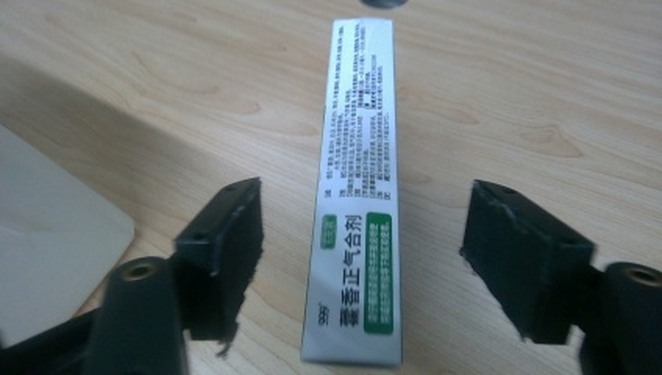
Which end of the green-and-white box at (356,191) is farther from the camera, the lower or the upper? The upper end.
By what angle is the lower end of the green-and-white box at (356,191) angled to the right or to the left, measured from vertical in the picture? 2 degrees to the left.
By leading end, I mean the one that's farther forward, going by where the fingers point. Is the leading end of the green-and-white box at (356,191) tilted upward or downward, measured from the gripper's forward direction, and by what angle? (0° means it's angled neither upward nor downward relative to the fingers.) 45 degrees upward.
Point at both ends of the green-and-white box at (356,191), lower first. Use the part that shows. (349,363) and (363,19)
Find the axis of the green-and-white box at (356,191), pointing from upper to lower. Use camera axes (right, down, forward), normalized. (-0.07, 0.89, -0.45)
